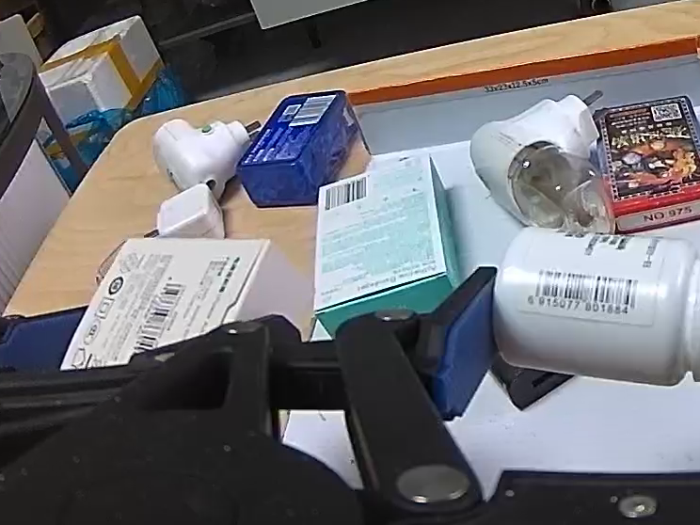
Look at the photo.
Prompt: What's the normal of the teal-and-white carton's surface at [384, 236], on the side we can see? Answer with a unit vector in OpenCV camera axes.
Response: [-0.40, -0.67, -0.62]

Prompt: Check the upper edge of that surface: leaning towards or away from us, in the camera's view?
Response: Away.

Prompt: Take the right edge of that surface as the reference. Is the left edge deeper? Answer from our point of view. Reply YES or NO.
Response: YES

